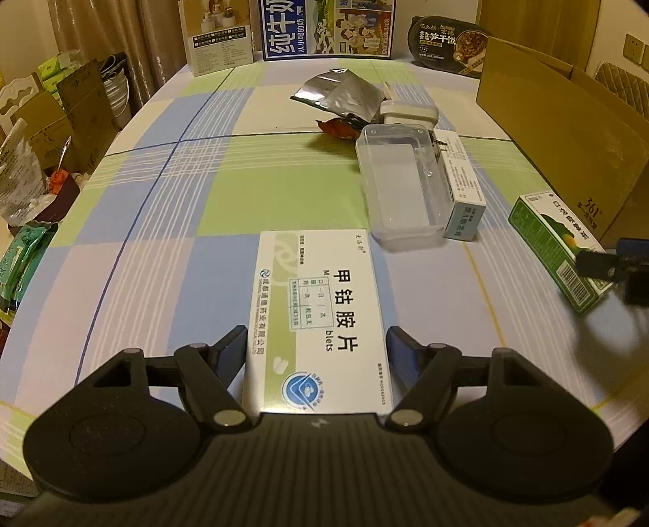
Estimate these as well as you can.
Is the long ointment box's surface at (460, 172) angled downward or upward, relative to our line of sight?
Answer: Upward
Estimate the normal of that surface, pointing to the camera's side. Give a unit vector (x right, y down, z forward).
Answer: x=-0.03, y=-0.63, z=-0.77
